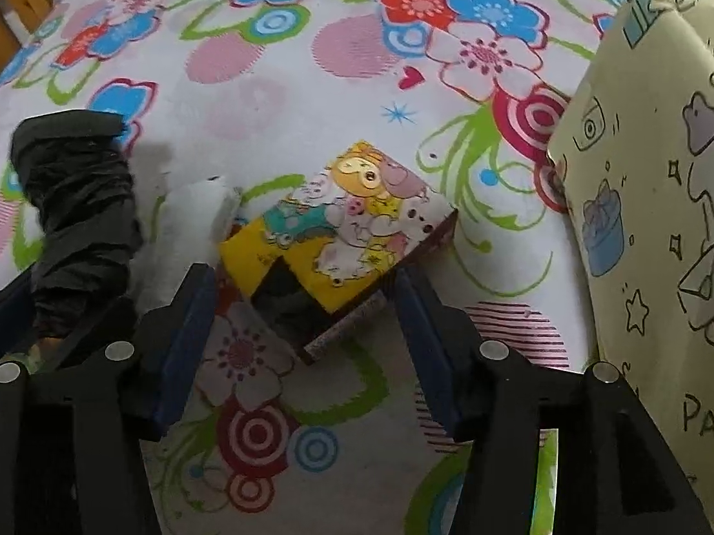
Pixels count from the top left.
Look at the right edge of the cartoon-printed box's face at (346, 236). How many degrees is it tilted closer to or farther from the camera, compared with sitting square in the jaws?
closer by 5 deg

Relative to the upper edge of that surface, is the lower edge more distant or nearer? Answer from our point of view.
nearer

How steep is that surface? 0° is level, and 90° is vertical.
11 deg

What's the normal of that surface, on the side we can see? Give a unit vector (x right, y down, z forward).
(0.04, -0.23, -0.97)

